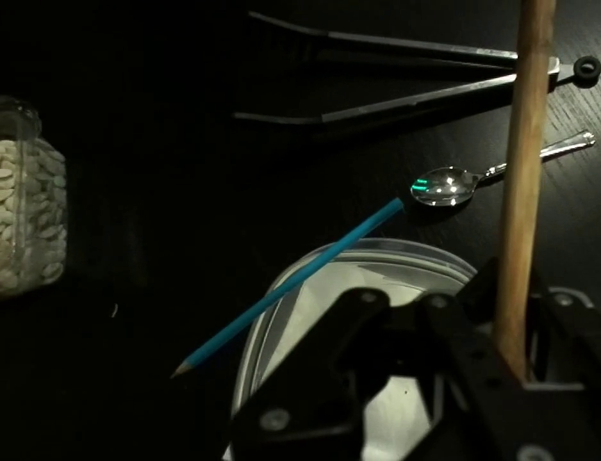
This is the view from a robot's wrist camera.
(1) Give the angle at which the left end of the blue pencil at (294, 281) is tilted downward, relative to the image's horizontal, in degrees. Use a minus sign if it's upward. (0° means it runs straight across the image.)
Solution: 38
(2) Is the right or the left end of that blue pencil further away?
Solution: The left end.
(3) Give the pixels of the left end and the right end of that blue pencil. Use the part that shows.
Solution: (170, 376) and (400, 200)
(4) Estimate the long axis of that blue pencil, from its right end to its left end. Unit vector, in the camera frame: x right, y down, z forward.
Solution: x=-0.78, y=0.61, z=0.12
